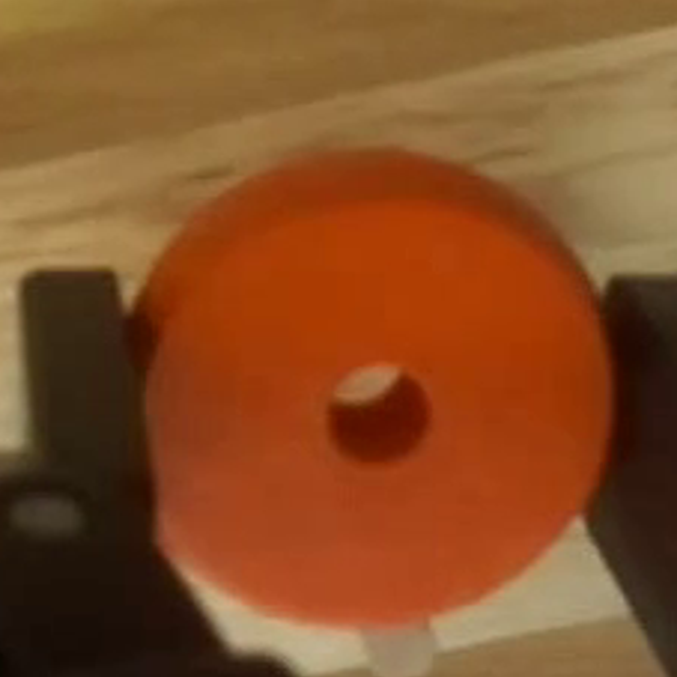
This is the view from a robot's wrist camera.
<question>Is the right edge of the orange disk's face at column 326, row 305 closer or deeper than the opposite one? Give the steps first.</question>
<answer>Normal (right, down, forward): [0.20, 0.23, -0.95]
Result: deeper</answer>
